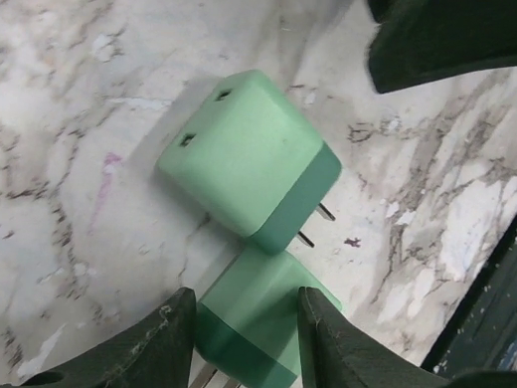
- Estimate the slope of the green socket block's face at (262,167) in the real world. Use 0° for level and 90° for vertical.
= 2 deg
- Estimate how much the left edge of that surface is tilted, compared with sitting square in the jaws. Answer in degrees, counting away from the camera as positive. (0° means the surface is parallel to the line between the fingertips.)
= -28
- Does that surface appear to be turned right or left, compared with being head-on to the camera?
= Right
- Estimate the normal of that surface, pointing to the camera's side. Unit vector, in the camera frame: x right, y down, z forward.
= [0.46, 0.11, -0.88]
